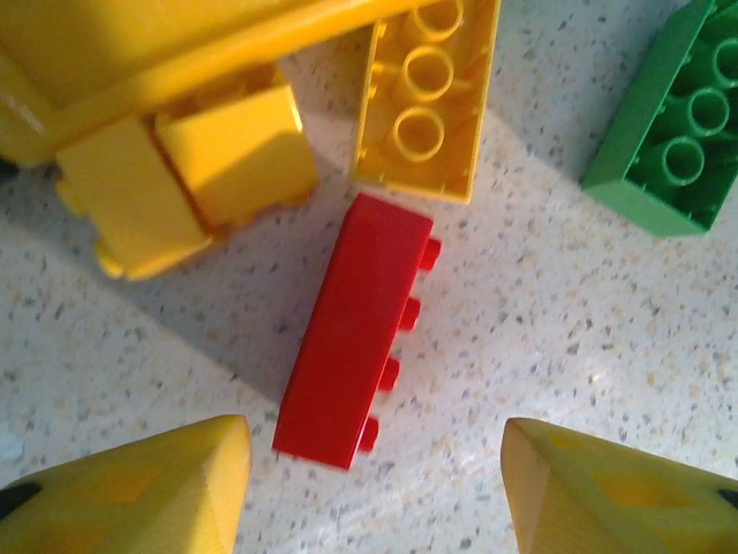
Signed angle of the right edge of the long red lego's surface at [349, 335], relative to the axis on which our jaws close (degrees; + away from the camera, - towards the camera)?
4

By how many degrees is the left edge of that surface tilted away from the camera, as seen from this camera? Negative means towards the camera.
-1

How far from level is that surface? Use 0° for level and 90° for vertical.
4 deg

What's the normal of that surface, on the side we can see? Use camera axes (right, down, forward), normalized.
x=0.05, y=0.02, z=-1.00

